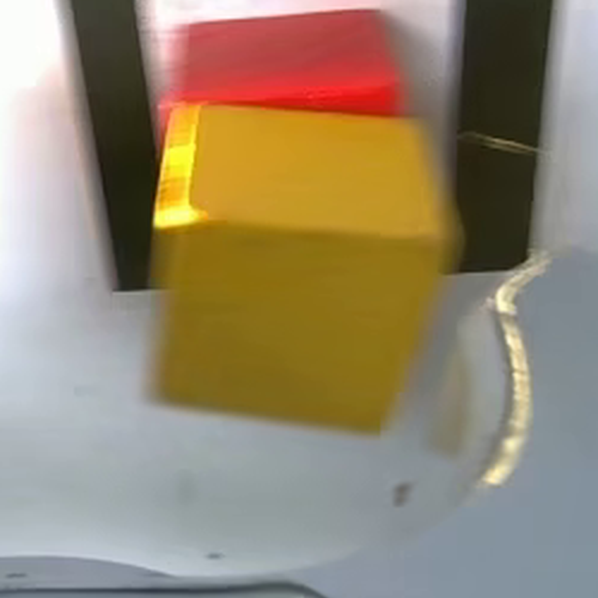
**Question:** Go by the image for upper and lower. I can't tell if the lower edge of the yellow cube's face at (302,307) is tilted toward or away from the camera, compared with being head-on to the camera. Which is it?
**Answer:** Away.

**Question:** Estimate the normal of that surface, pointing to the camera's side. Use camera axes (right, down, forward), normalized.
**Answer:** (0.03, 0.61, -0.79)

